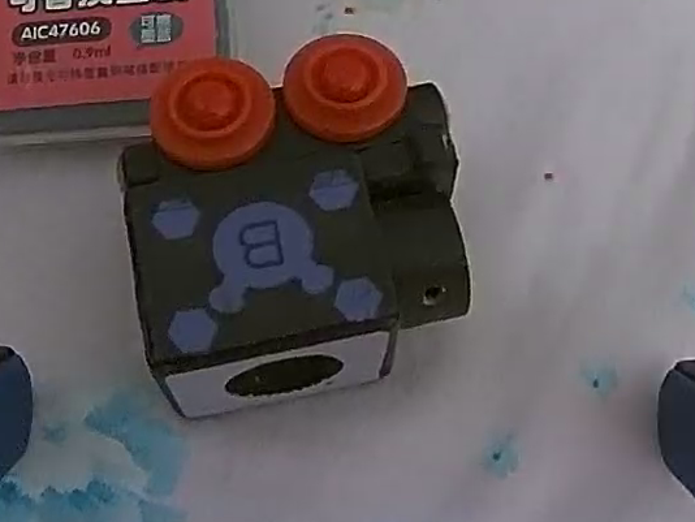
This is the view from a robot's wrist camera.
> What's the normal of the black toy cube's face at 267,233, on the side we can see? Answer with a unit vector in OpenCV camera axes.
[0.02, -0.40, -0.92]
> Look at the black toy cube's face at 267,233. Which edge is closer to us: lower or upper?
Lower.
